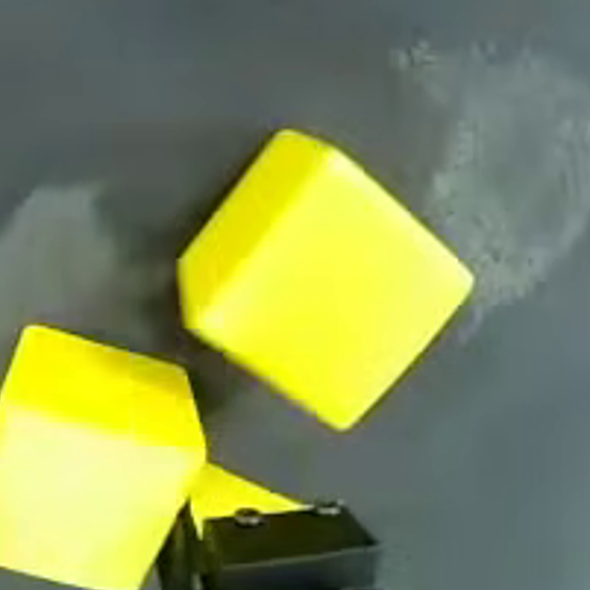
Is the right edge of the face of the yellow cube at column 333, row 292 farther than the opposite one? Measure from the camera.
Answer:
yes
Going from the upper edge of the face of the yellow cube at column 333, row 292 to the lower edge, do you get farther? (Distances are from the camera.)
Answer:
yes
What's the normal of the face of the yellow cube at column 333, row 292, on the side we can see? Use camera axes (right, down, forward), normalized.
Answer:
[0.22, 0.34, -0.92]
